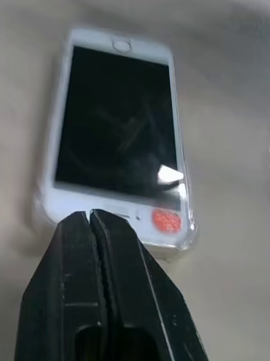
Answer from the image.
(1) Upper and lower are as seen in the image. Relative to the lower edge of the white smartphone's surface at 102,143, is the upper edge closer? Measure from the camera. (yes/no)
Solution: no
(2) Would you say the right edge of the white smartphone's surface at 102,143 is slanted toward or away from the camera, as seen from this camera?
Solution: away from the camera
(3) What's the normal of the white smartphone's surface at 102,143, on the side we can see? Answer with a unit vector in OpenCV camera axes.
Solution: (0.32, -0.59, -0.75)
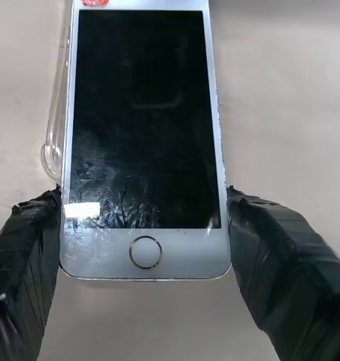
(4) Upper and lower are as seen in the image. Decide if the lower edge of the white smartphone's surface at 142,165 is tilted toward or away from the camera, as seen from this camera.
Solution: toward the camera
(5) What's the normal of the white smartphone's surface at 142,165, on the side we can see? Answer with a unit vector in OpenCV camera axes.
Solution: (0.15, -0.27, -0.95)
